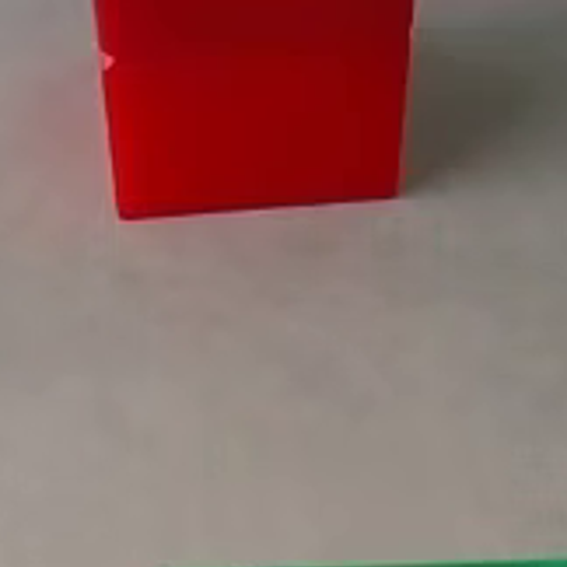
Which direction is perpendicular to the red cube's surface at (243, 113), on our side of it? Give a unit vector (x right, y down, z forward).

(0.12, 0.21, -0.97)

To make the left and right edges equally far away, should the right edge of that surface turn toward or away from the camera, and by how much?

Turn it 6 deg toward the camera.

